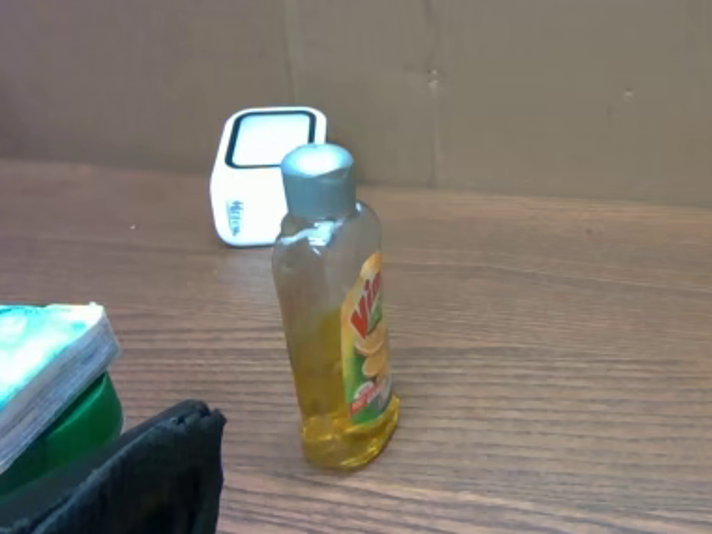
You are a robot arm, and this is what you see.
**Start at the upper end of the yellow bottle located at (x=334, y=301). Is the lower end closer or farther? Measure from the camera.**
farther

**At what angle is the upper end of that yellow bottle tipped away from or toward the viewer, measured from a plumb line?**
5° away from the viewer

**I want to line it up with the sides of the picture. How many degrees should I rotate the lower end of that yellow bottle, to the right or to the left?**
turn it 7° to the left

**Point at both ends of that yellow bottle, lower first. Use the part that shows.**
(x=355, y=466) and (x=316, y=144)

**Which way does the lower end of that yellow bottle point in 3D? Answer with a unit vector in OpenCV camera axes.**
[0.10, 0.90, 0.42]

